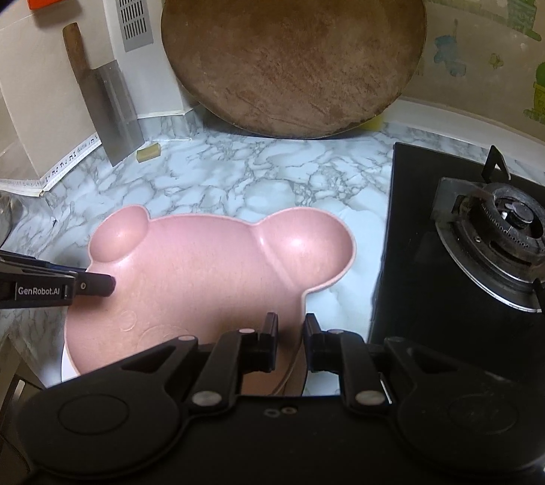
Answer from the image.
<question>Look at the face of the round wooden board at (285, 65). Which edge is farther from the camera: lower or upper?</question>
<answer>lower</answer>
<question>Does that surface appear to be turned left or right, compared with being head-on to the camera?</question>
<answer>left</answer>
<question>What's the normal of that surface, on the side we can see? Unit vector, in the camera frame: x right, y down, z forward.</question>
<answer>(-0.25, 0.75, -0.61)</answer>
